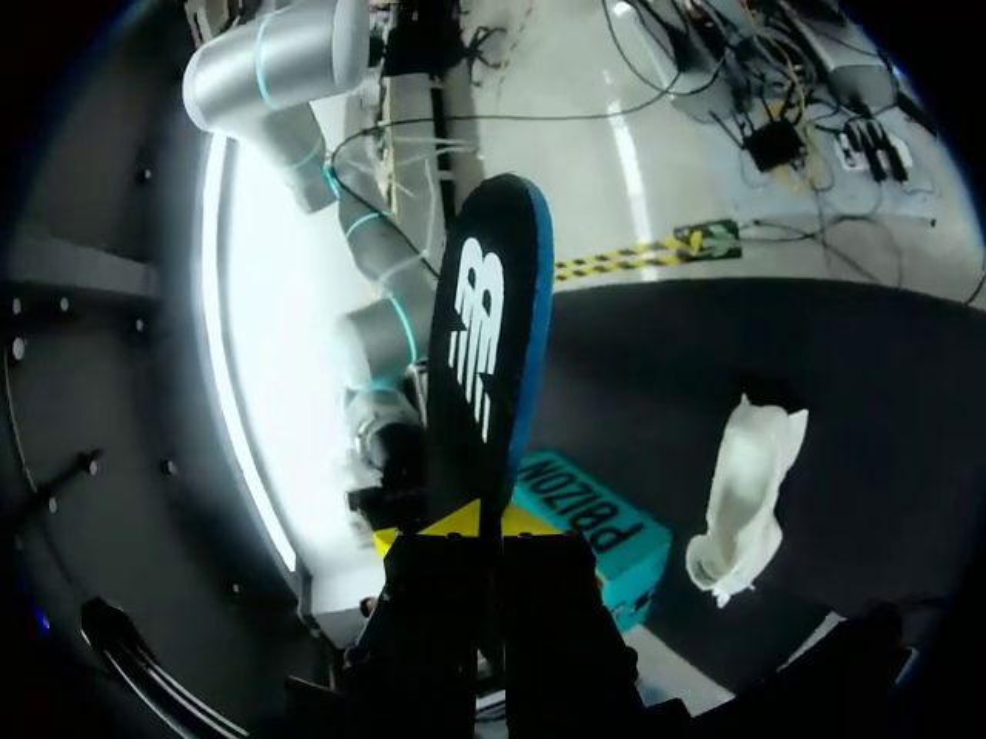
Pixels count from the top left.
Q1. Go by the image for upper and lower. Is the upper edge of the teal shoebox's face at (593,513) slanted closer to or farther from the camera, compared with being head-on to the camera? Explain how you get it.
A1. Normal (right, down, forward): (-0.10, -0.96, -0.26)
Result: Farther.

